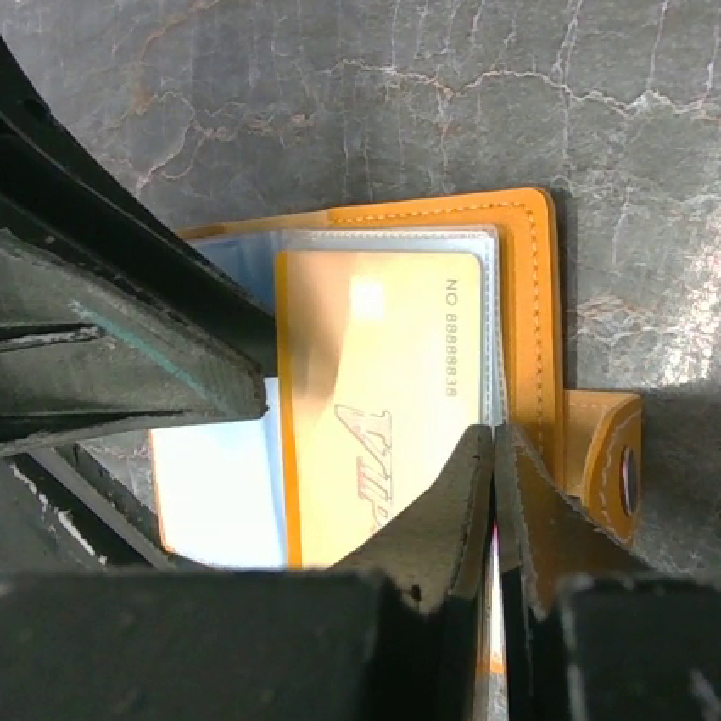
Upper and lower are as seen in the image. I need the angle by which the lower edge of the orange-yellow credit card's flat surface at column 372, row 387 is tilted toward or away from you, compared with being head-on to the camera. Away by 10 deg
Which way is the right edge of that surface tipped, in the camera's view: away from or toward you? Toward
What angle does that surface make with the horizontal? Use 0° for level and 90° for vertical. 10 deg
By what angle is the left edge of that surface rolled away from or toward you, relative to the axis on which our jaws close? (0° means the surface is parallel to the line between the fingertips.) Away by 27 deg
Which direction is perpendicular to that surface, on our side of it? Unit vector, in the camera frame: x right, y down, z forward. x=-0.61, y=0.11, z=-0.78
